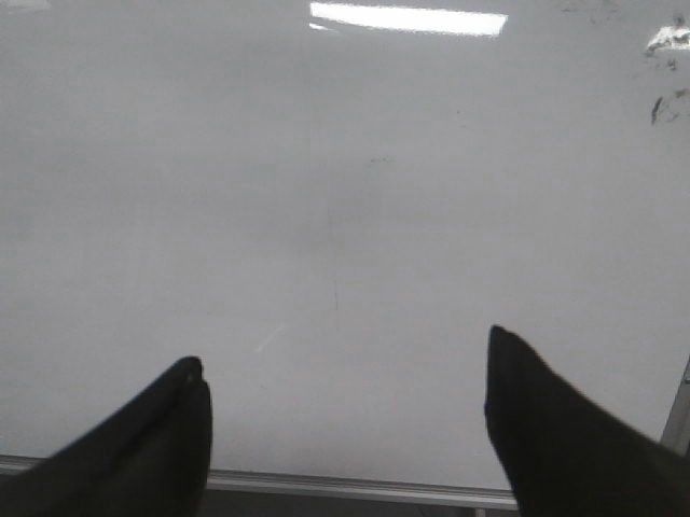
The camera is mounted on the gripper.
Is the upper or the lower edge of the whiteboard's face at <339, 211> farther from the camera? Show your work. Normal (right, down, forward): (-0.03, 0.39, -0.92)
Result: the lower edge
